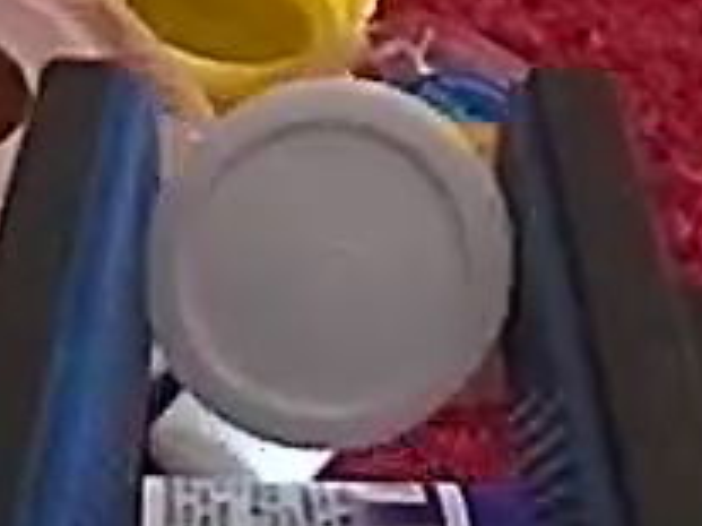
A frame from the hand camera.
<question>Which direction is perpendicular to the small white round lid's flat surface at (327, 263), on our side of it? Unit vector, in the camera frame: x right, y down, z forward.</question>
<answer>(-0.07, 0.07, -1.00)</answer>
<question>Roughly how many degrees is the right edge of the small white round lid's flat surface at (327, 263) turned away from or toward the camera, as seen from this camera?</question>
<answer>Toward by 4 degrees</answer>
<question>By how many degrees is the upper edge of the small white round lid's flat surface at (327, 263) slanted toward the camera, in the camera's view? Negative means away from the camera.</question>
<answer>4</answer>
